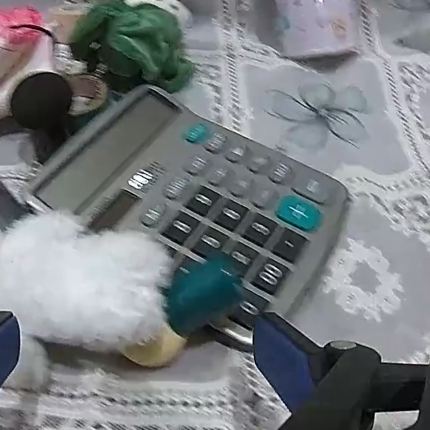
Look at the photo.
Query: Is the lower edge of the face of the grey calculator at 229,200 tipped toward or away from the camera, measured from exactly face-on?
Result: Toward the camera
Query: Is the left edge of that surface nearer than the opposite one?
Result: Yes
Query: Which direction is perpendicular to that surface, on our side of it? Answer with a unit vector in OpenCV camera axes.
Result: [0.09, -0.61, -0.78]
